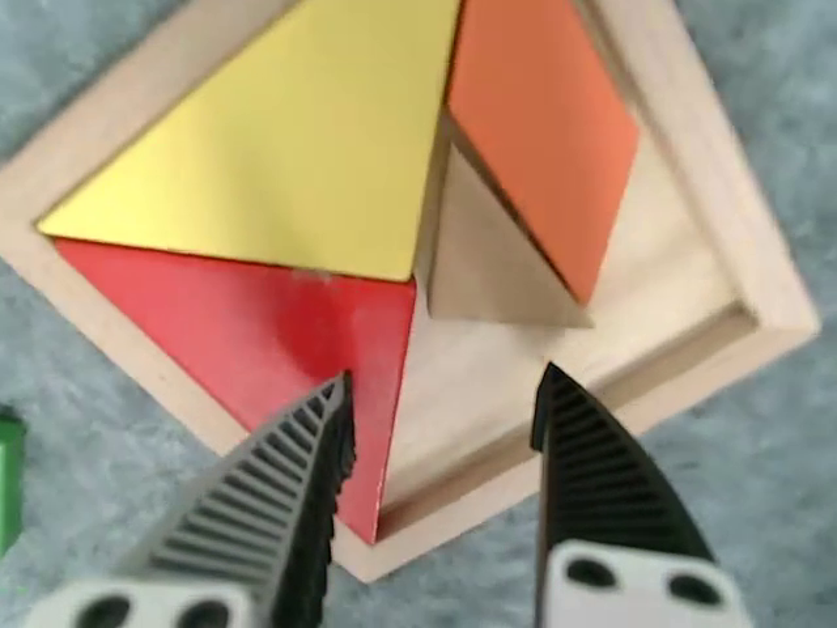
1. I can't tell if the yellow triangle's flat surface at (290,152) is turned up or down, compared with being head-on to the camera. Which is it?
Down
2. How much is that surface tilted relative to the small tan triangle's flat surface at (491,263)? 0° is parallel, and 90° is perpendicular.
3 deg
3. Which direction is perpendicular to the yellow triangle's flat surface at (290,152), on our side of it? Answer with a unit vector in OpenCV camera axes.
x=-0.01, y=0.49, z=-0.87
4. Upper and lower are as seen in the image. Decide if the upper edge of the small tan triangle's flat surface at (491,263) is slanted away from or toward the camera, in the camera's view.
Toward the camera
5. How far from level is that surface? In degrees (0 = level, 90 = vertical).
0 deg
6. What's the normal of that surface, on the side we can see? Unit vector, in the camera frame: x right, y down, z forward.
x=-0.03, y=0.54, z=-0.84
